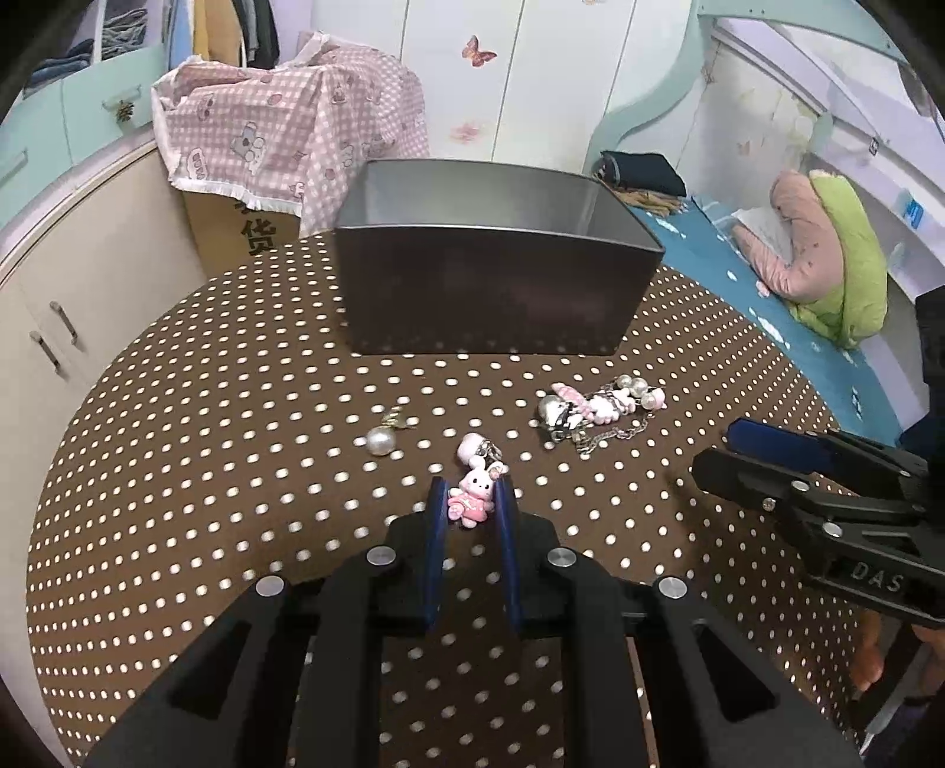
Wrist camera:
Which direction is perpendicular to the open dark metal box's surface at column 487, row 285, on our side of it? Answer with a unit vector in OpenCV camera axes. x=0.09, y=0.78, z=-0.62
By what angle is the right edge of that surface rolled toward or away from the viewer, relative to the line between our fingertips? 5° away
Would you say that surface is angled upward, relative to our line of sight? No
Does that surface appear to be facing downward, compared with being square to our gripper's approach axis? Yes
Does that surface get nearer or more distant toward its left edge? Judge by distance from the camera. Nearer
